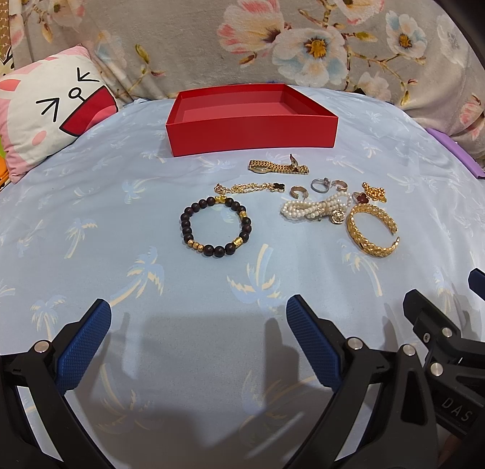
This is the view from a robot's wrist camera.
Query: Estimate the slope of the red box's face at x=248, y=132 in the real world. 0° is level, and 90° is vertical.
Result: 89 degrees
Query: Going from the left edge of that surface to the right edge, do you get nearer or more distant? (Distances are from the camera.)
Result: more distant
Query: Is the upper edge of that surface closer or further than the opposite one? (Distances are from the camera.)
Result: closer
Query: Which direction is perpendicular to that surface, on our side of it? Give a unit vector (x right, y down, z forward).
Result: (0.12, 0.73, -0.67)
